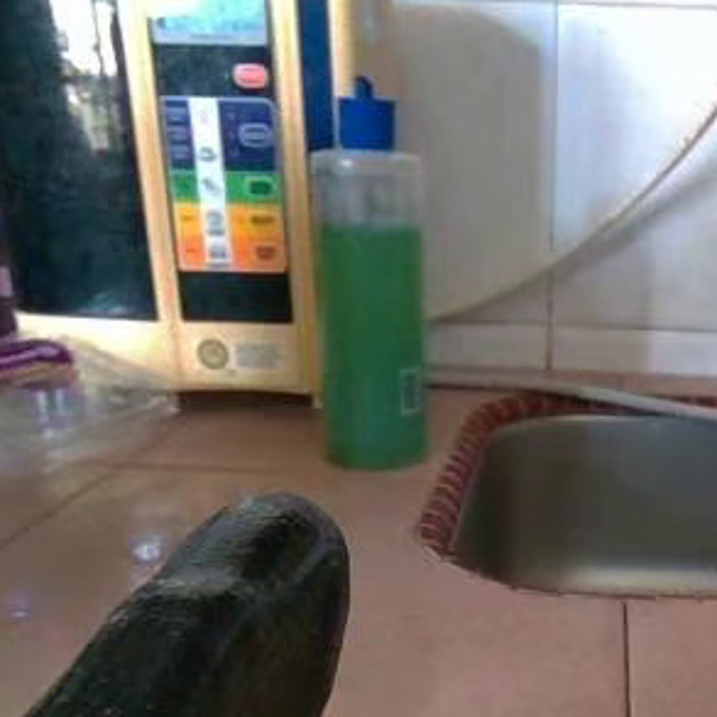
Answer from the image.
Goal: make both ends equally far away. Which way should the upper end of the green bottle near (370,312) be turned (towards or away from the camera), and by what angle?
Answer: turn it 10° away from the camera
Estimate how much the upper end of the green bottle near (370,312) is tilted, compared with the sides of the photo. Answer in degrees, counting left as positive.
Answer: 2
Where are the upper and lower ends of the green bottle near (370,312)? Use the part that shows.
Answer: (364,148) and (375,468)
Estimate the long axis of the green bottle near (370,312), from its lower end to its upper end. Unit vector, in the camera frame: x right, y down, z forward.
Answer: [-0.03, -0.98, -0.21]
